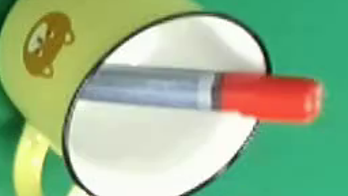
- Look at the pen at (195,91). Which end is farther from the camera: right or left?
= left
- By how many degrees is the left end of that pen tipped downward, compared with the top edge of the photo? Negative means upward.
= -5
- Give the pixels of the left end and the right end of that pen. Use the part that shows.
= (79,80) and (322,103)
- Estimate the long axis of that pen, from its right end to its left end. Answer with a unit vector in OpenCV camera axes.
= [-0.97, -0.11, 0.21]
